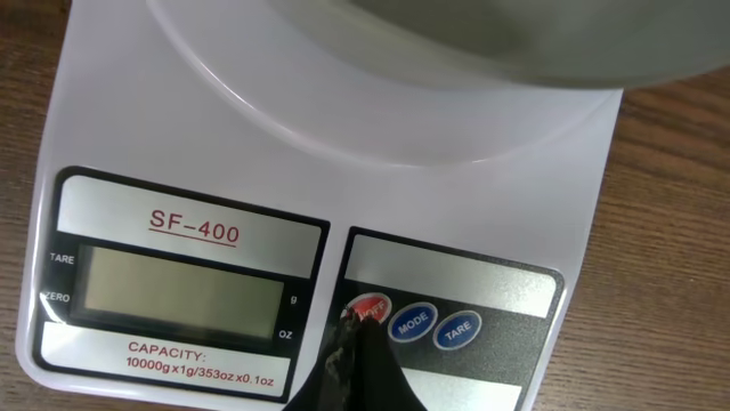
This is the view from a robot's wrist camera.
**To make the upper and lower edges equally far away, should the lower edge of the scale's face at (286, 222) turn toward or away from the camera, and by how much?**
Turn it toward the camera by 11 degrees

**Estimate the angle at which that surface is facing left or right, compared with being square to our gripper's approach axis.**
Right by 8 degrees

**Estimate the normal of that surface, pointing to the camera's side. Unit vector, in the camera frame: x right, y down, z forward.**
x=0.13, y=0.14, z=-0.98

